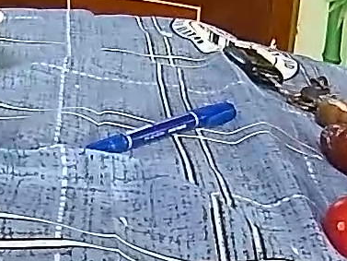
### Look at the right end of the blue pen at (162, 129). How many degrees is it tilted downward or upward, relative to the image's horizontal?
17 degrees up

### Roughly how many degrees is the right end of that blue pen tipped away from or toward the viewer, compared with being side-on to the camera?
49 degrees away

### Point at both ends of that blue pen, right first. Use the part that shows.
(236, 108) and (88, 154)

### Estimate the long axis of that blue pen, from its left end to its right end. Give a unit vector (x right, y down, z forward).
(0.62, -0.22, 0.75)

